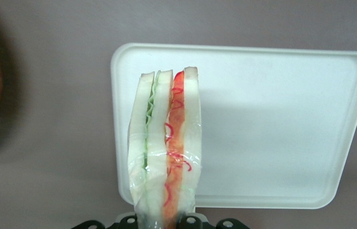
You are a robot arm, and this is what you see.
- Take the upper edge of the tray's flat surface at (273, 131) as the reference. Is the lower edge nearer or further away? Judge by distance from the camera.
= further away
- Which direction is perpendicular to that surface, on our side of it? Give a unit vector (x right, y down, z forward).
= x=0.00, y=0.23, z=-0.97
